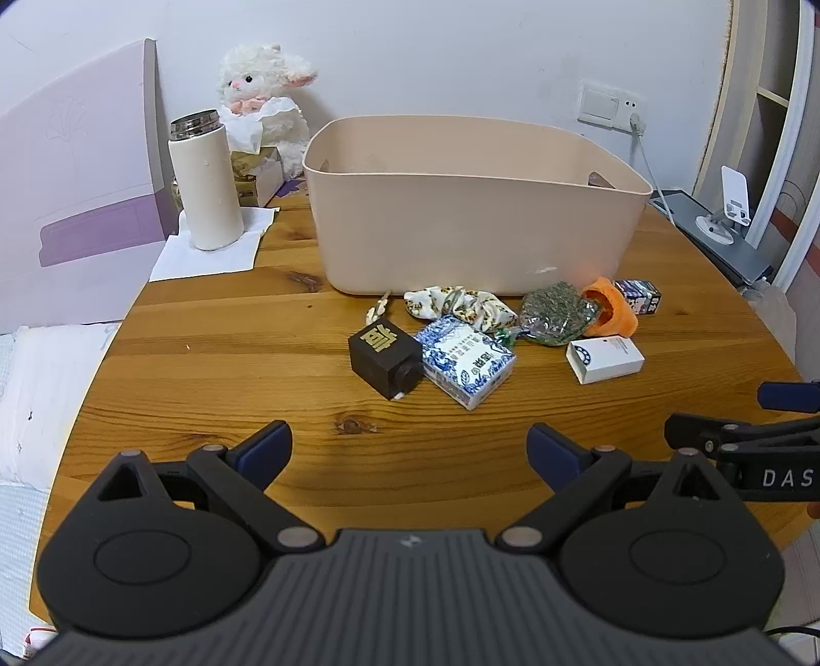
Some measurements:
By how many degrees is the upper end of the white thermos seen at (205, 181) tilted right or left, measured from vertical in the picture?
11 degrees left
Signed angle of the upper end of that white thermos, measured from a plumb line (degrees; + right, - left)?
2
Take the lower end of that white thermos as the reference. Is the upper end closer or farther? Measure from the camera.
closer
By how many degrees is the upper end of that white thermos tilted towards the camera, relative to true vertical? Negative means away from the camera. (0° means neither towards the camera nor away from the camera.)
-1
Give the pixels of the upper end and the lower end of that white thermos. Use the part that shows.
(194, 113) and (220, 248)
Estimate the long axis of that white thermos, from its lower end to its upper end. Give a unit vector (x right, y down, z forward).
[0.04, -0.73, -0.68]
